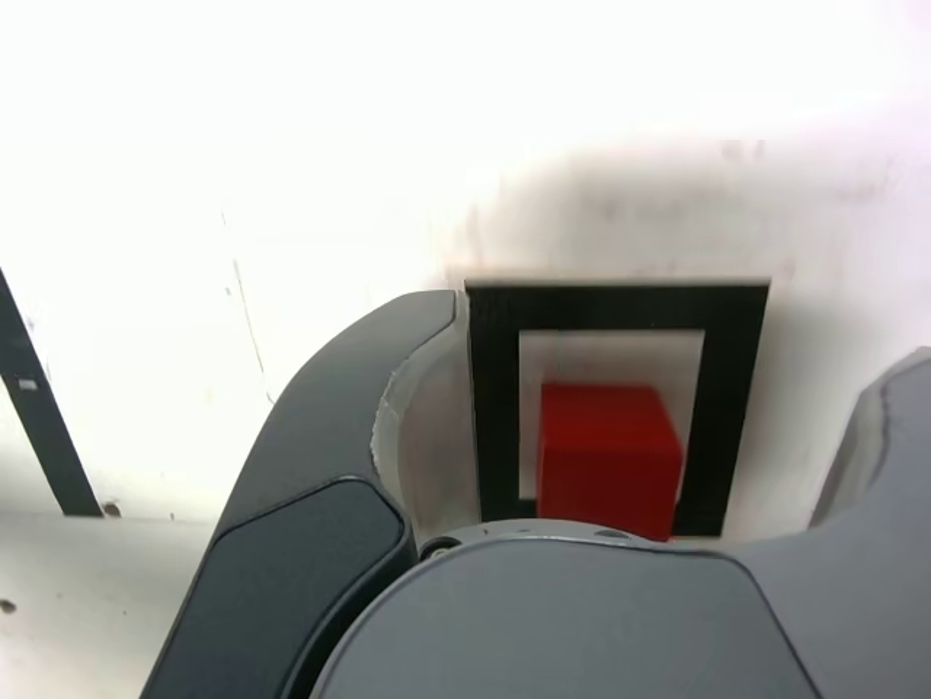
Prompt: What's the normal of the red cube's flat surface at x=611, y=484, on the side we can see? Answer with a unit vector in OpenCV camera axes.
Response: [-0.09, 0.37, -0.92]

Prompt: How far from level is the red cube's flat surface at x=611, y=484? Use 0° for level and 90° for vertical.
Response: 3°

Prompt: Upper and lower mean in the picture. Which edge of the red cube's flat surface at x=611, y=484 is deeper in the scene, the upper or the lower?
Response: the lower edge

